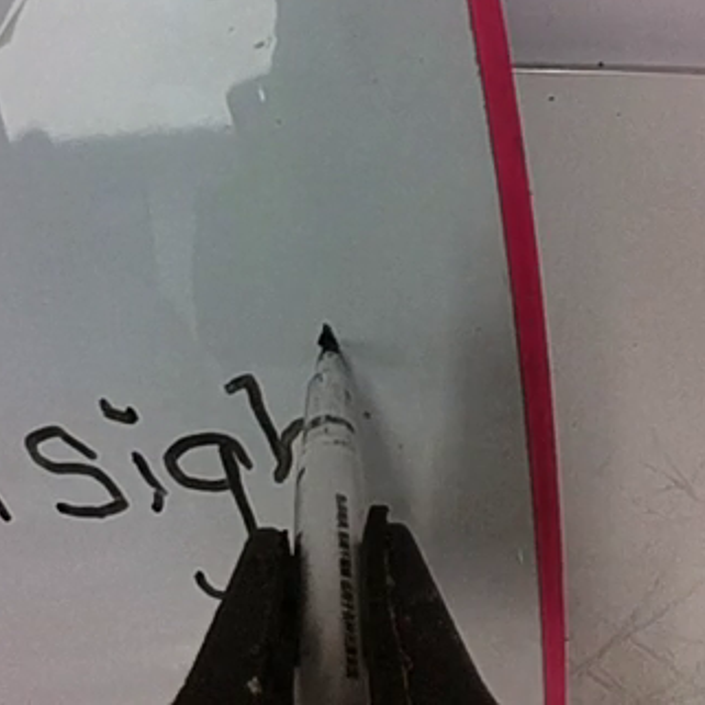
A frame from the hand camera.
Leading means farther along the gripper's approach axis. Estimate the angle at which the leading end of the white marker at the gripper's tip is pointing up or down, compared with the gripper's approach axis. 15° down.
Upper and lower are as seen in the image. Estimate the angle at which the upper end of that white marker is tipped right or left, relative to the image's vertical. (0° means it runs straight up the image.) 1° right.
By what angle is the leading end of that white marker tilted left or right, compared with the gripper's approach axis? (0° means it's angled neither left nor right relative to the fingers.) 1° right.
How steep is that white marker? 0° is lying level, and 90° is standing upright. 29°.
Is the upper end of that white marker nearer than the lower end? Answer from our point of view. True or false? False.
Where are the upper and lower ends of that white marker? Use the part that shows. (331, 326) and (326, 704)
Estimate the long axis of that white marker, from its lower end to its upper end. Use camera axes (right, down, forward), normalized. [-0.02, -0.41, 0.91]
